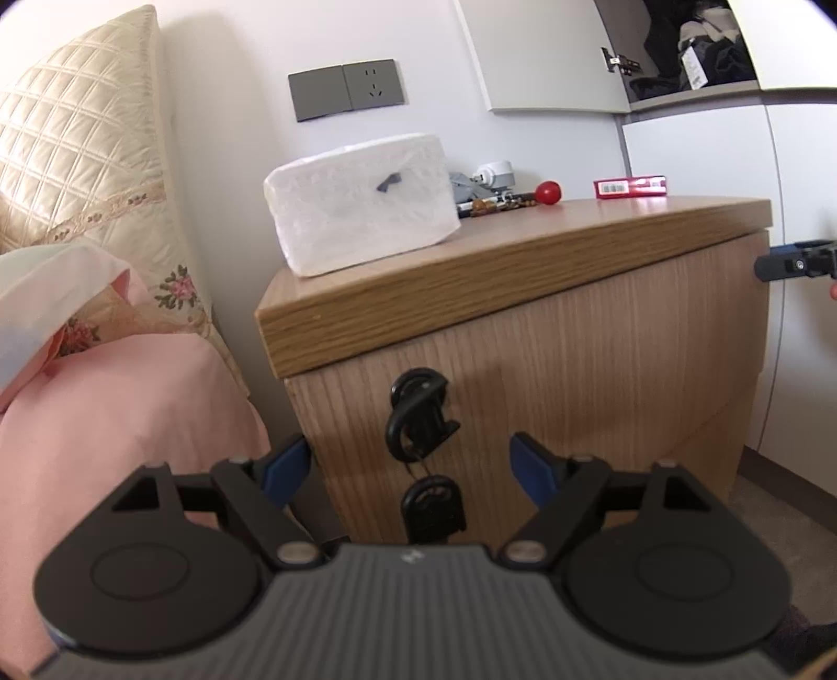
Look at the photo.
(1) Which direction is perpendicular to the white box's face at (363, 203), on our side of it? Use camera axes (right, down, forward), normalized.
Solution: (0.28, 0.13, -0.95)
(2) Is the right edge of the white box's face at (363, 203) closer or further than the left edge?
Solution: Further.
